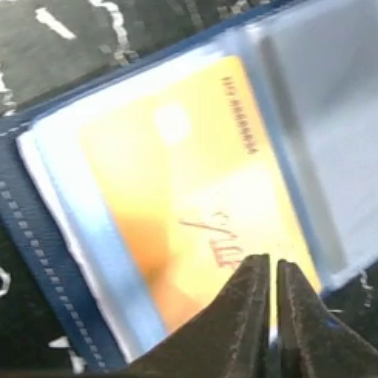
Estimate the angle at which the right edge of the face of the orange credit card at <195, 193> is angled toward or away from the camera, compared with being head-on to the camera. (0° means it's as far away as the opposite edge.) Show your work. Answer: Normal (right, down, forward): (0.46, 0.11, -0.88)
Result: Away from the camera by 28°.
